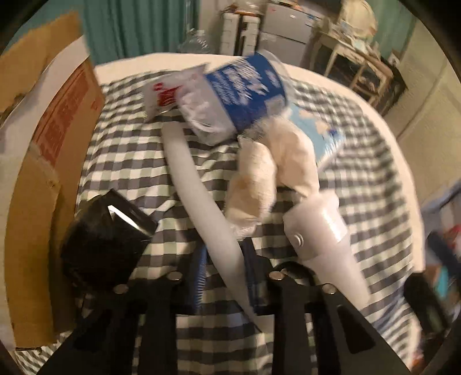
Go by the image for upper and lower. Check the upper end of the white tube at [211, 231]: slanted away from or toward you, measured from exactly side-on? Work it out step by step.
Ends: upper [165, 123]; lower [264, 334]
Axis, lower to upper (right, down, forward): (-0.44, -0.81, 0.38)
Result: away

